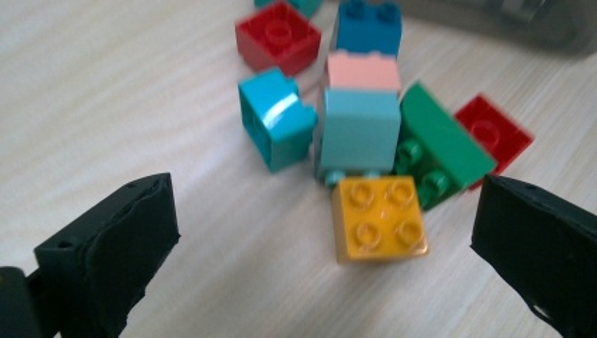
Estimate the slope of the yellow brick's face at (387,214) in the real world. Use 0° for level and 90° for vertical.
2 degrees

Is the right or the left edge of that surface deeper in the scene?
the right edge

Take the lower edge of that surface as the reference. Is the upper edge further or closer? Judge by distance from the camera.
further

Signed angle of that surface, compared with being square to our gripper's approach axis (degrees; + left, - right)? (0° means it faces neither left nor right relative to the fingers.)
-7

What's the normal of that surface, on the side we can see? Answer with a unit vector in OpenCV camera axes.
(0.09, -0.38, -0.92)

